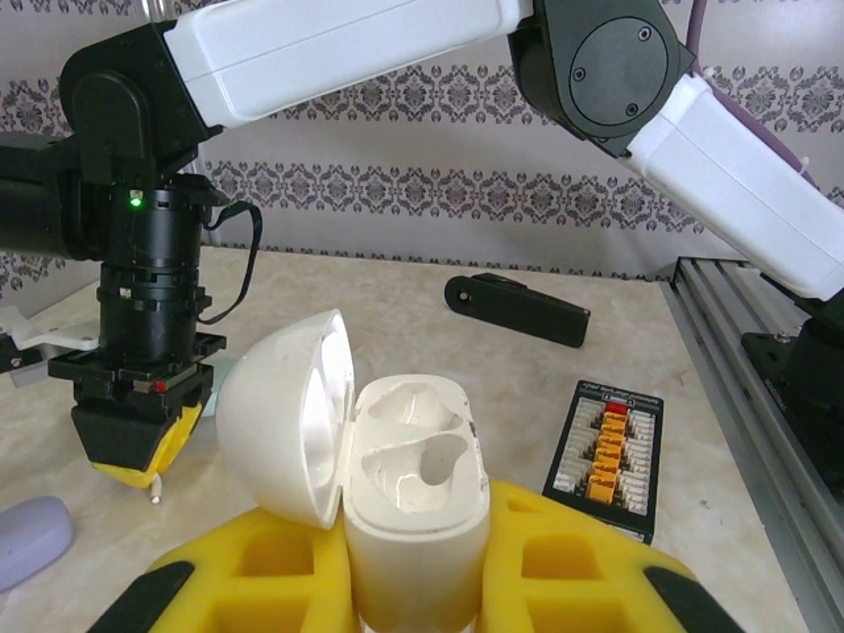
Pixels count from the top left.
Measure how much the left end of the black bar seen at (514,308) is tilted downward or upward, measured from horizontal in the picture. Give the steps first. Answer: Ends: left (445,285); right (587,331)
Result: up by 18°
